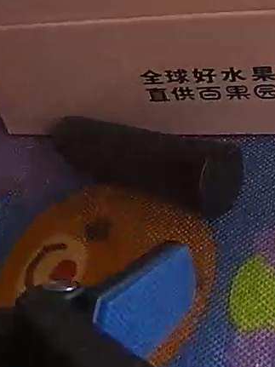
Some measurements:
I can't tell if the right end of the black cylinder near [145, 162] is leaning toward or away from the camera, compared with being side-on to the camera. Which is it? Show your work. Ends: right [241, 187]; left [50, 134]
Axis, left to right (right, down, forward): x=0.70, y=0.20, z=-0.69
Result: Toward.
